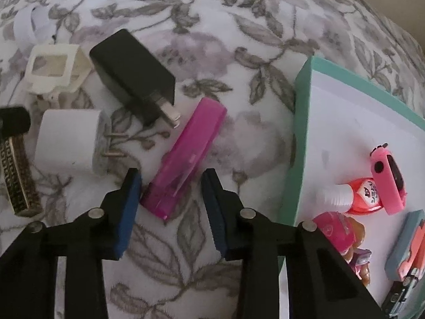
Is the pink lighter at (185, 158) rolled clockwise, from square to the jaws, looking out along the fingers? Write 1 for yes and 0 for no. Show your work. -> Ends: upper (217, 101); lower (152, 213)
Axis, lower to upper (right, down, forward): x=0.46, y=-0.87, z=0.19
Fingers: x=-0.19, y=-0.44, z=0.88
Result: 1
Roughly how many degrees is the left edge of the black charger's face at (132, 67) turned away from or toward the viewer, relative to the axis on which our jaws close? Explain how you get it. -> Normal (right, down, forward): x=0.24, y=-0.12, z=-0.96
Line between the fingertips: x=0.98, y=-0.02, z=0.20
Result: 2 degrees toward.
